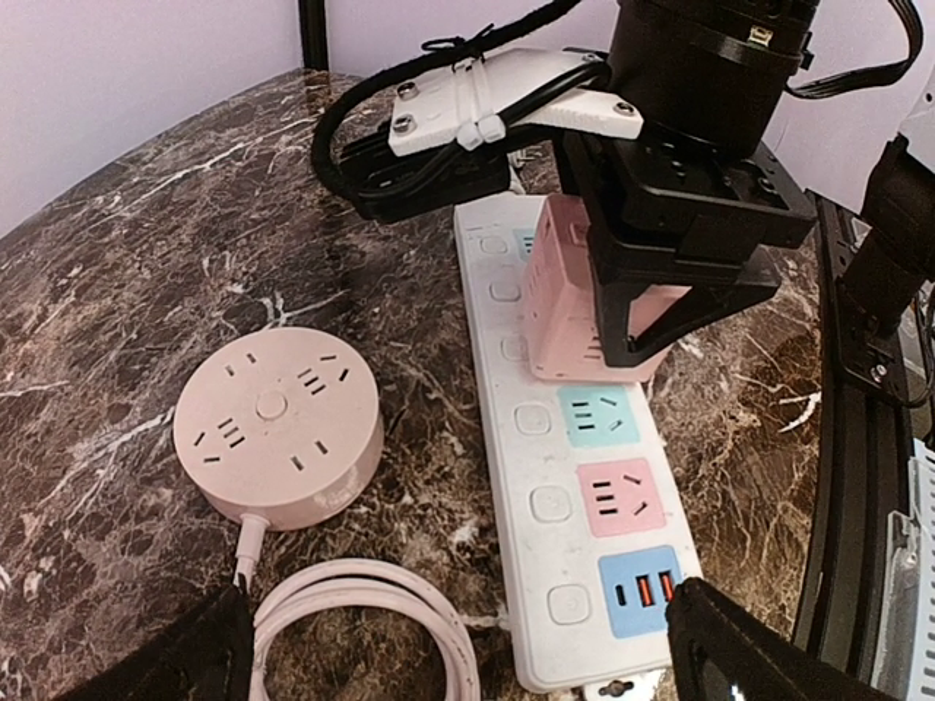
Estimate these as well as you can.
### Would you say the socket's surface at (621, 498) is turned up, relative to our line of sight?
yep

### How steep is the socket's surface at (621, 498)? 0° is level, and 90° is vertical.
0 deg

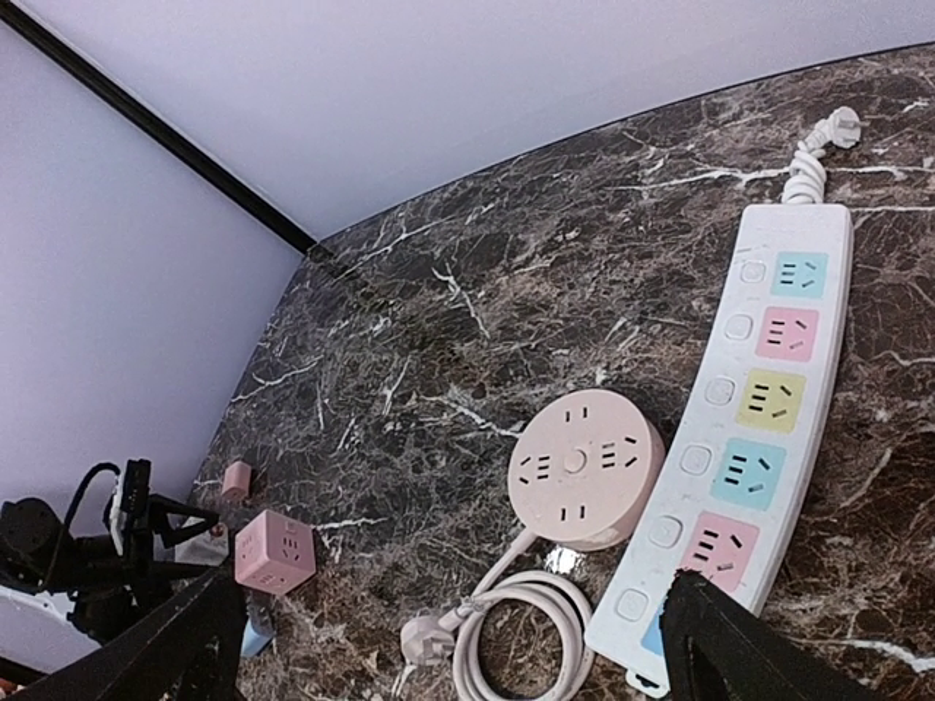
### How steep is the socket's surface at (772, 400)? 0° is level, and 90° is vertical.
1 deg

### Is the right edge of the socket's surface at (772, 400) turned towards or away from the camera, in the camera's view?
towards

